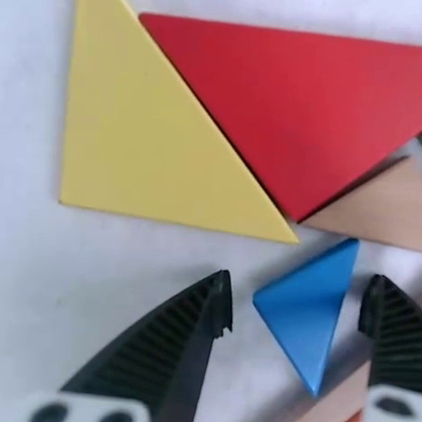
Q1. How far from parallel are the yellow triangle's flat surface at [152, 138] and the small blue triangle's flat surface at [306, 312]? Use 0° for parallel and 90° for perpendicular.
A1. 3 degrees

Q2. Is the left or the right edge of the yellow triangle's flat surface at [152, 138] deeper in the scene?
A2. left

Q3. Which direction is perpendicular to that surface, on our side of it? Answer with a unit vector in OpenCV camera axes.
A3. x=-0.17, y=0.21, z=-0.96

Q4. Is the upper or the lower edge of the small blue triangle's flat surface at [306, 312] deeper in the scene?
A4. lower

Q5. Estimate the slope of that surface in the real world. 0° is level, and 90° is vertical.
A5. 4 degrees

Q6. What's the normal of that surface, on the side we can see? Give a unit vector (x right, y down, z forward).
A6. x=-0.17, y=0.15, z=-0.97

